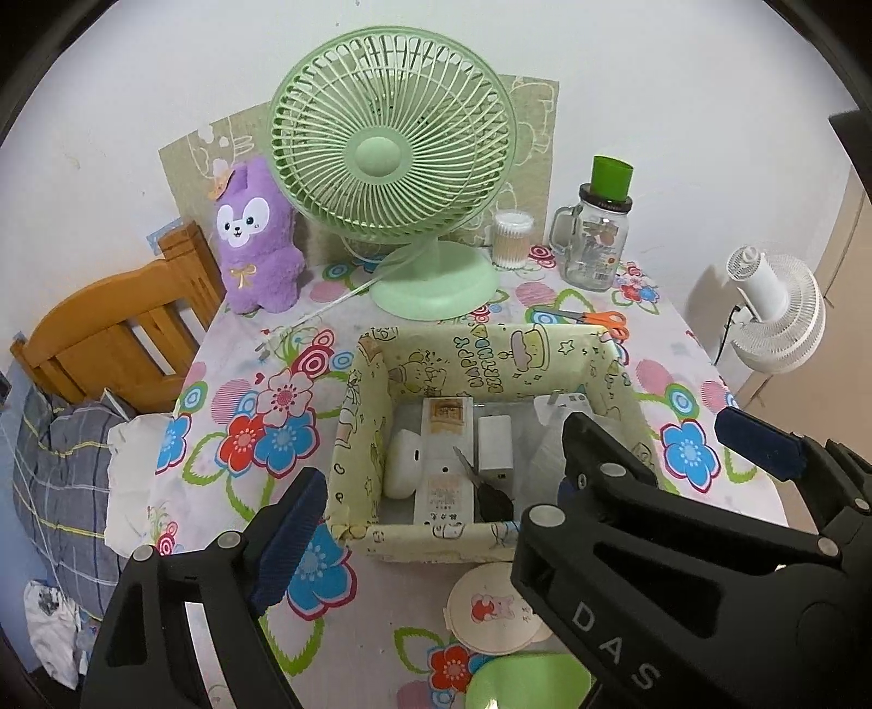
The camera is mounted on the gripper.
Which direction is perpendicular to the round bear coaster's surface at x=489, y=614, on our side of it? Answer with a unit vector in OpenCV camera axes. (-0.06, -0.69, -0.73)
